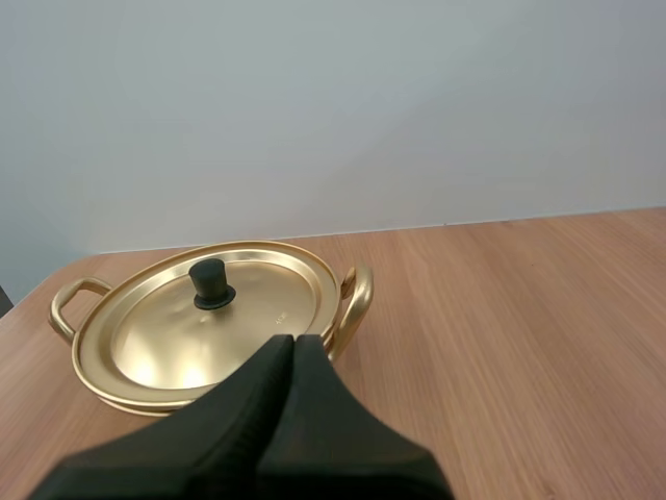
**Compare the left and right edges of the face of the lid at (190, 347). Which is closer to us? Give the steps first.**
Normal (right, down, forward): (-0.15, -0.86, -0.49)
Result: right

